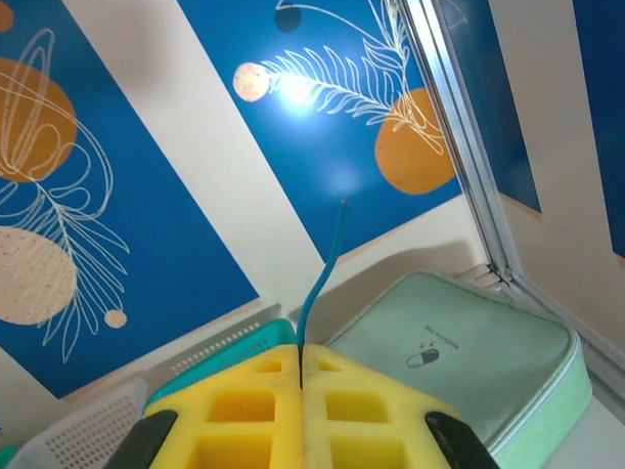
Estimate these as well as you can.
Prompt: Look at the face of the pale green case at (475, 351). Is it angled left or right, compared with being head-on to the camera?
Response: Left.

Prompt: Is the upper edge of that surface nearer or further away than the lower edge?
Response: Further away.

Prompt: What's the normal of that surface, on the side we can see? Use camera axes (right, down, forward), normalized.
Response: x=-0.48, y=-0.75, z=-0.45

